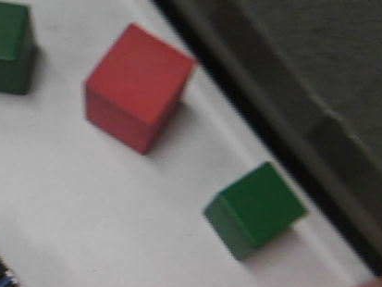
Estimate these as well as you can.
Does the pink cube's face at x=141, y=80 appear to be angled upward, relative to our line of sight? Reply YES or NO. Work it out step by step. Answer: Normal (right, down, forward): [0.18, -0.36, -0.92]
Result: YES
